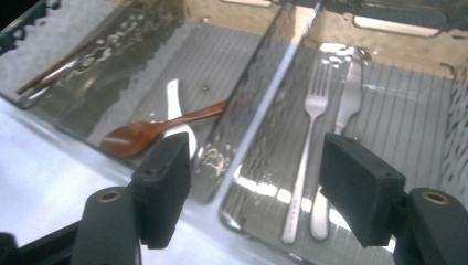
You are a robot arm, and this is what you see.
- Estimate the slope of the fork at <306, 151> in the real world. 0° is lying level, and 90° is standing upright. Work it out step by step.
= Ends: lower <287, 243>; upper <323, 60>
Axis, upper to lower (right, down, forward): (-0.30, 0.87, -0.40)
Up: (-0.18, -0.45, -0.88)
Result: 1°
